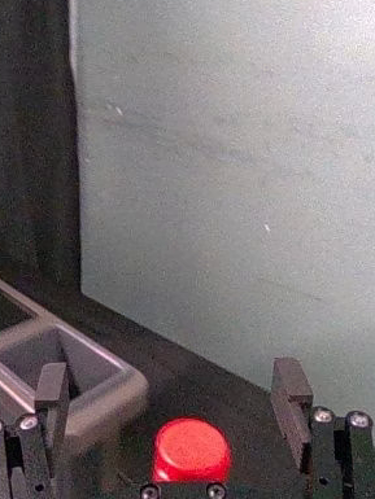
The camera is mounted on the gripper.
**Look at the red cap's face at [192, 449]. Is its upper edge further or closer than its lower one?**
further

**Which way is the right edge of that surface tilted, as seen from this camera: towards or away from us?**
away

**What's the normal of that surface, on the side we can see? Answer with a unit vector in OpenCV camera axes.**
(0.09, -0.88, -0.47)

